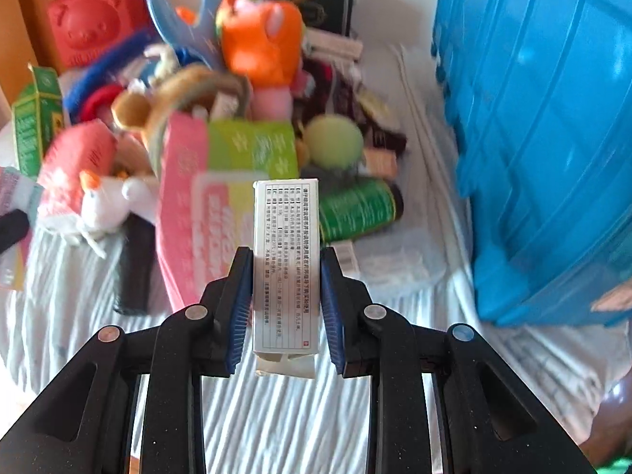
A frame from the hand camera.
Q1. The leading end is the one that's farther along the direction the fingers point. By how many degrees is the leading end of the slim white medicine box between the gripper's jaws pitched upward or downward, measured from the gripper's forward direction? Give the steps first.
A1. Ends: upper x=286, y=178; lower x=286, y=378
Axis, lower to upper (right, down, forward): x=-0.03, y=-0.97, z=0.24
Fingers: x=-0.10, y=-0.44, z=0.89
Result: 50 degrees upward

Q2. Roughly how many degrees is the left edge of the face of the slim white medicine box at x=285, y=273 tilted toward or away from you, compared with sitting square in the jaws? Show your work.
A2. Normal (right, down, forward): x=0.00, y=-0.25, z=-0.97
Line between the fingertips: x=0.99, y=-0.01, z=0.10
Result: 6 degrees away from me

